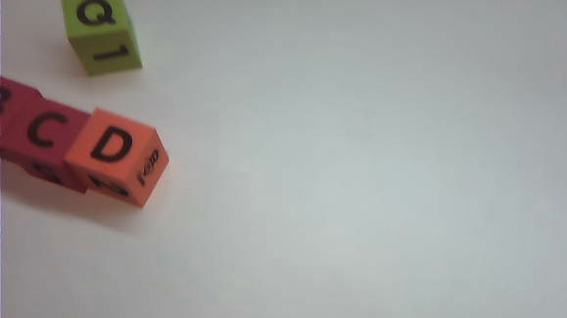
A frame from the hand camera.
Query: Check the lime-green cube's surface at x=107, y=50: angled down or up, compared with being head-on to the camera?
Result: Down.
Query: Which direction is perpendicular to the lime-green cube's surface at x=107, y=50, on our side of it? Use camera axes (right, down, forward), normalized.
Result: (0.27, 0.84, -0.48)
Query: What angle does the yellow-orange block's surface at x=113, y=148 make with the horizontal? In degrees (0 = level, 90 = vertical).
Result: 1 degree.
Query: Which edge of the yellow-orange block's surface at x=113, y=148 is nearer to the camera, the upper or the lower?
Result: Lower.
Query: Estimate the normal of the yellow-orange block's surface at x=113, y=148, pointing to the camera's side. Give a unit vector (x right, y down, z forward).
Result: (0.03, -0.50, -0.87)
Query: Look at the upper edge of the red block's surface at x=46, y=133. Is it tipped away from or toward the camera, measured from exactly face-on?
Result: Away.
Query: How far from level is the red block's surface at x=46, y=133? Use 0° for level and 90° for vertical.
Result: 0 degrees.
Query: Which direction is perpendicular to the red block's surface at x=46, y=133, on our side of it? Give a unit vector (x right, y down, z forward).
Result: (0.02, -0.51, -0.86)
